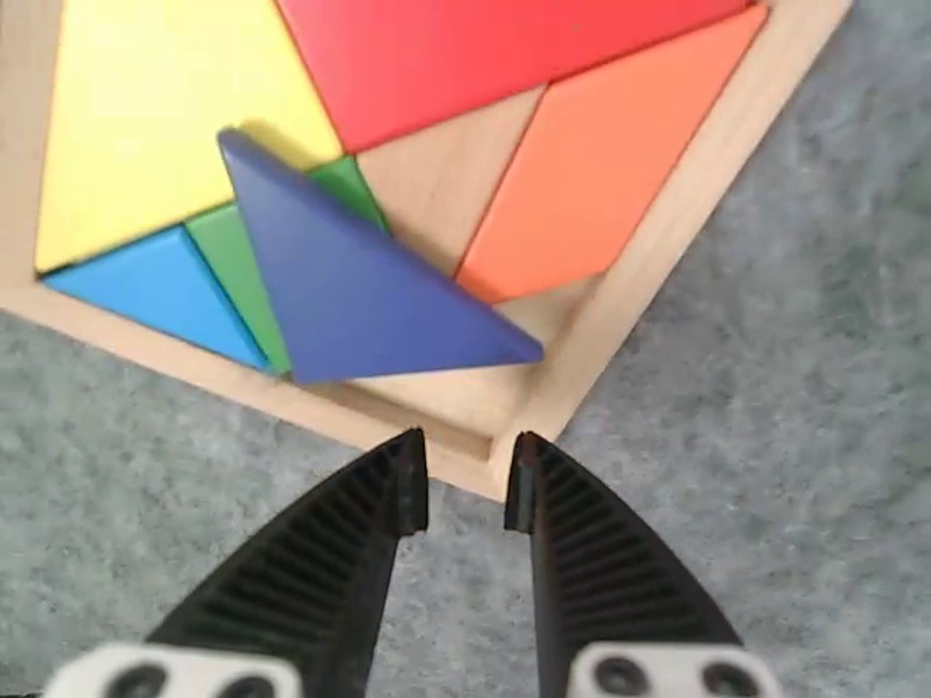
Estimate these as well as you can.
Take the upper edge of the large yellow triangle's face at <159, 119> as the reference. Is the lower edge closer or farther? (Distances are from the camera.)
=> Farther
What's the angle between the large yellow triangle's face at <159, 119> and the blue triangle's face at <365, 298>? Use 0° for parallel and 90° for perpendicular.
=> 7°
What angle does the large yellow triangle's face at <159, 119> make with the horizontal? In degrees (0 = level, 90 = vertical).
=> 3°
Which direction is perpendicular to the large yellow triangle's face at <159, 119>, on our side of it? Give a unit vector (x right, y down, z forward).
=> [-0.06, 0.47, -0.88]
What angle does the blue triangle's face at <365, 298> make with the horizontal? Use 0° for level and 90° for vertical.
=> 4°
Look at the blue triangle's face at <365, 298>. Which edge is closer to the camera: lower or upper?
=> Upper
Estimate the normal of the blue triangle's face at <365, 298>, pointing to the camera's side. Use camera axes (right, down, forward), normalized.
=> [-0.06, 0.57, -0.82]
